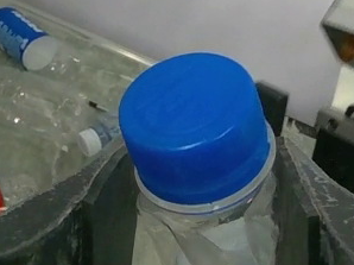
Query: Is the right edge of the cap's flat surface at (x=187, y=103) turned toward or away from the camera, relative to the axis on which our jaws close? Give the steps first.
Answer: Normal (right, down, forward): x=-0.26, y=-0.61, z=-0.75
Line between the fingertips: x=0.99, y=0.02, z=-0.11
Result: Toward.
